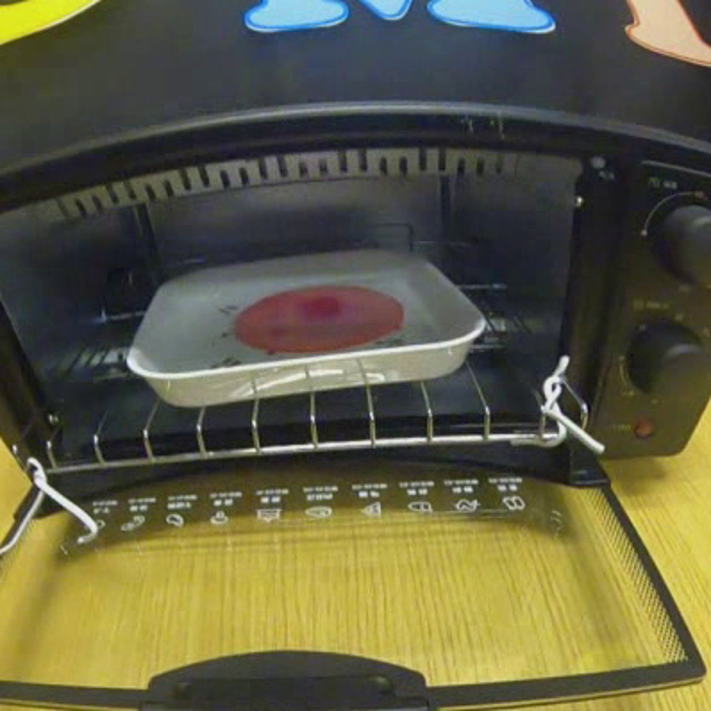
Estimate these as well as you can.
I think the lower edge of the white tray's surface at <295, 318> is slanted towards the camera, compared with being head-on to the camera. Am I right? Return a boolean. true
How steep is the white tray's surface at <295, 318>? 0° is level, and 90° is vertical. 4°
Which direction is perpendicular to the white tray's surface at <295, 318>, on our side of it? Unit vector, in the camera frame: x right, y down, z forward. [0.01, -0.84, -0.54]
